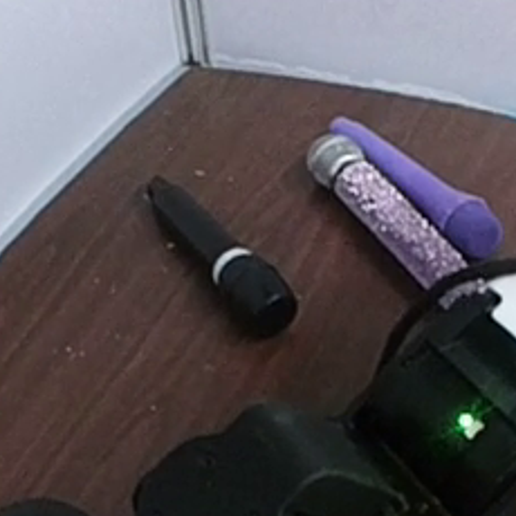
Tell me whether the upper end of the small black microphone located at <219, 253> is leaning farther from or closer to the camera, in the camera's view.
farther

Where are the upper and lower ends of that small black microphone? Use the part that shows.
<151, 180> and <286, 327>

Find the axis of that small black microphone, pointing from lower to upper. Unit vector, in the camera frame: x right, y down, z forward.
(-0.46, -0.48, 0.75)

